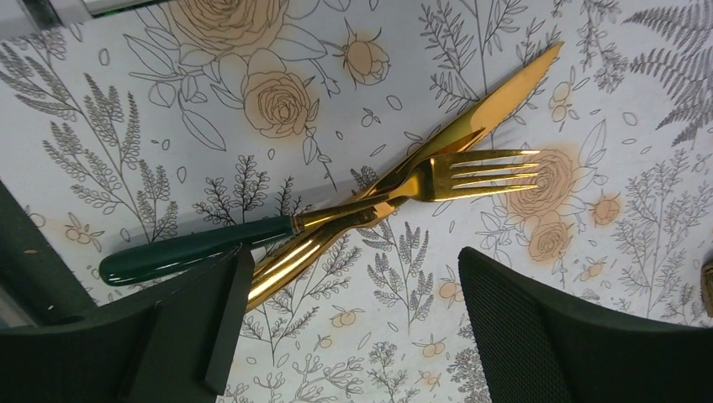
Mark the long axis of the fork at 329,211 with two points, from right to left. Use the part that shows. 538,151 and 100,277
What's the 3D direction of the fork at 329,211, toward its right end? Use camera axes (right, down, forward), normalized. [0.95, -0.27, 0.15]
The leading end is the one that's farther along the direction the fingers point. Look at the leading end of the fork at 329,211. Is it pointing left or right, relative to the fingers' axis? right
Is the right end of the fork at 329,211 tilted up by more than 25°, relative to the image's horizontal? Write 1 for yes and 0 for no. 0
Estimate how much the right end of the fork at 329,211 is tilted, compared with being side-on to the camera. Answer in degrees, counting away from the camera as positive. 6
